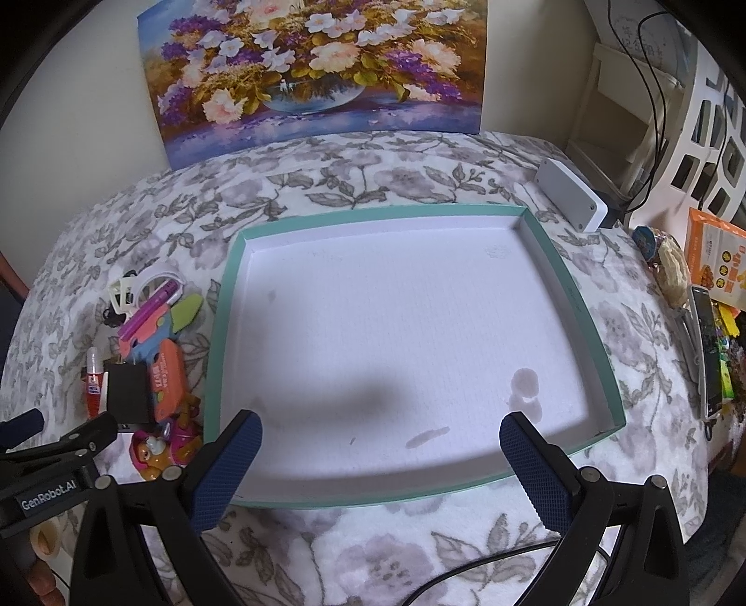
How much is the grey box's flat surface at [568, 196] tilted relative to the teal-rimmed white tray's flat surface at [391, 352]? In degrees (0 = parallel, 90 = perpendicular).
82 degrees
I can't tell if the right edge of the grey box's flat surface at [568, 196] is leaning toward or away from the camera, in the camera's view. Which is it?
toward the camera
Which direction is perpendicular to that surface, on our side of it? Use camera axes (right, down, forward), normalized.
[-0.97, 0.13, -0.21]
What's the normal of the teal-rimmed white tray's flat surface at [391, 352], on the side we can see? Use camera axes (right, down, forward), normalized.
[-0.03, -0.55, -0.84]
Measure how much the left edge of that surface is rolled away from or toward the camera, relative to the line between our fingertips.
away from the camera by 1 degree
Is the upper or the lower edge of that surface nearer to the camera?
the lower edge
